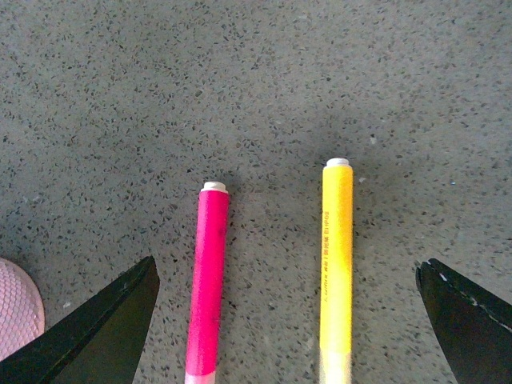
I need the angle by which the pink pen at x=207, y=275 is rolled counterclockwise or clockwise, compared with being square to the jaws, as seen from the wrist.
CW by 3 degrees
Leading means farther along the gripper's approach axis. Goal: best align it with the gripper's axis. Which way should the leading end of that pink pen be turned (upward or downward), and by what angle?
turn it down by 53 degrees
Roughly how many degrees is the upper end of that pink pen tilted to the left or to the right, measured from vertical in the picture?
right by 4 degrees
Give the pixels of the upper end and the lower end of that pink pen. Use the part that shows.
x=214, y=181 and x=200, y=383
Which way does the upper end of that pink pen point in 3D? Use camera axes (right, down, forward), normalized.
x=0.06, y=-0.99, z=0.13
